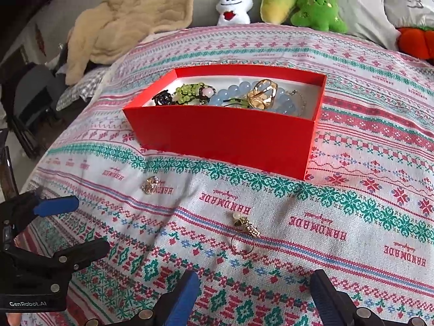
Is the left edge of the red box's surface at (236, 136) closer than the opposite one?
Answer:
no
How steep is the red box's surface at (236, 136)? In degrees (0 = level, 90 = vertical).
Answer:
85°
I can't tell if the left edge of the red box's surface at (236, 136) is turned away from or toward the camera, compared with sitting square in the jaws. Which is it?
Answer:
away
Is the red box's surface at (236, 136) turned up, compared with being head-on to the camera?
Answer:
no
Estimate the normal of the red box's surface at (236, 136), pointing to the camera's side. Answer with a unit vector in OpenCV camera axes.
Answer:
[-0.45, 0.70, -0.56]
